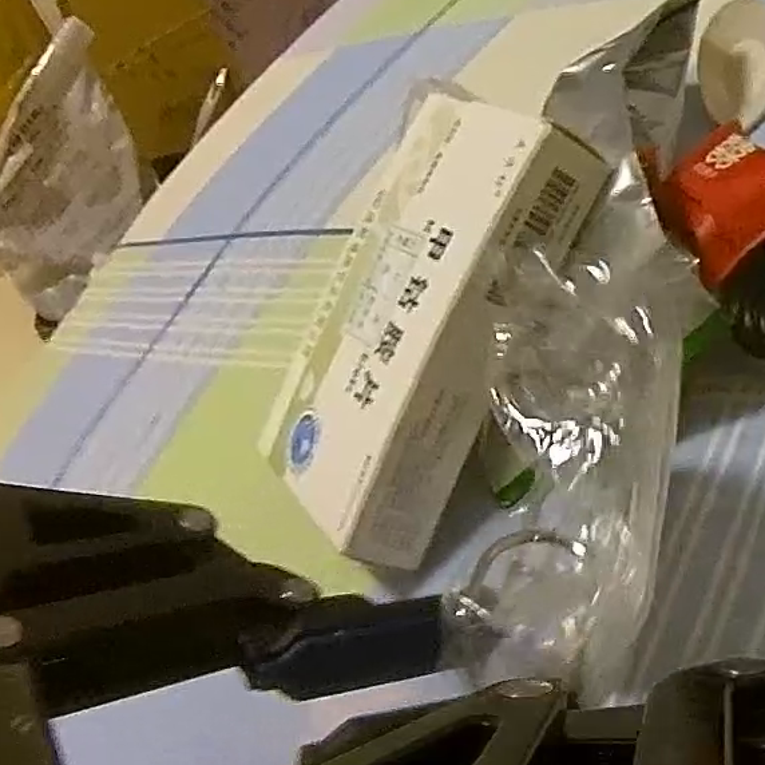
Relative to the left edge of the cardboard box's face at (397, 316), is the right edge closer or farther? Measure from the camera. closer
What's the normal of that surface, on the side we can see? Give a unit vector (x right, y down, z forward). [-0.80, -0.31, -0.51]
